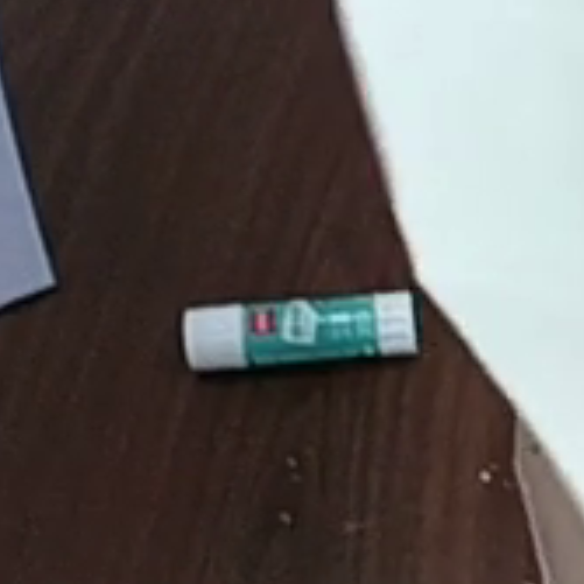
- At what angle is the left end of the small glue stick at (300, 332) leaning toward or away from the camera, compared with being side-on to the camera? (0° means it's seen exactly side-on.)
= 6 deg away
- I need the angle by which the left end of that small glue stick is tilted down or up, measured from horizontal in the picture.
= 5 deg down
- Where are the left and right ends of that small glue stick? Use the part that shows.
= (185, 341) and (416, 322)
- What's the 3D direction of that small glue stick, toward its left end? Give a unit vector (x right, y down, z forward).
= (-0.99, 0.08, 0.10)
